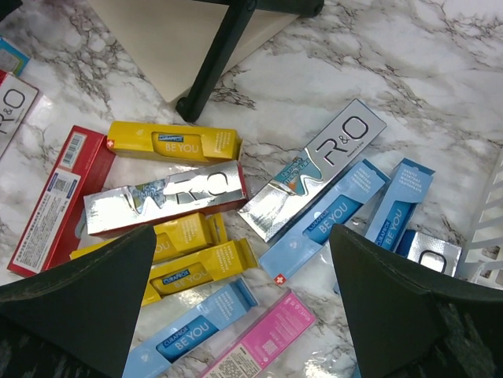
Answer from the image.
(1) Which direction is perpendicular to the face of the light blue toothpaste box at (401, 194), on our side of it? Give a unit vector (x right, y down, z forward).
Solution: [-0.10, -0.18, -0.98]
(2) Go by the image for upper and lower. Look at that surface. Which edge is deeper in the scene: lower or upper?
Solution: upper
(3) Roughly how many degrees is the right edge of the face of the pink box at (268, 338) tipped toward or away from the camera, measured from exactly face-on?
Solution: 4° toward
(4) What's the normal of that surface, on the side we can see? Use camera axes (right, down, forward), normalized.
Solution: [-0.11, -0.19, -0.98]
